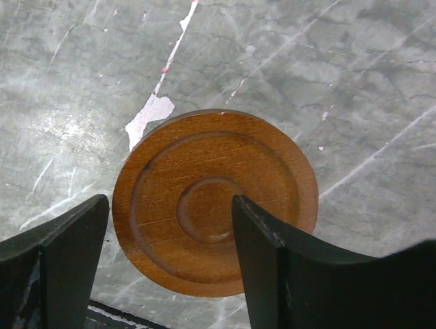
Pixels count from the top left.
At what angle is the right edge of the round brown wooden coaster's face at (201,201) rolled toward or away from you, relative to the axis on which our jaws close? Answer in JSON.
{"direction": "away", "degrees": 1}

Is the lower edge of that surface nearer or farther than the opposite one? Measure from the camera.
Farther

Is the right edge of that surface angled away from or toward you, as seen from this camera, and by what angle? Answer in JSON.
{"direction": "away", "degrees": 5}

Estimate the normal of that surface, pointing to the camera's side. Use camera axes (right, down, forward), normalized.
(0.13, 0.32, -0.94)

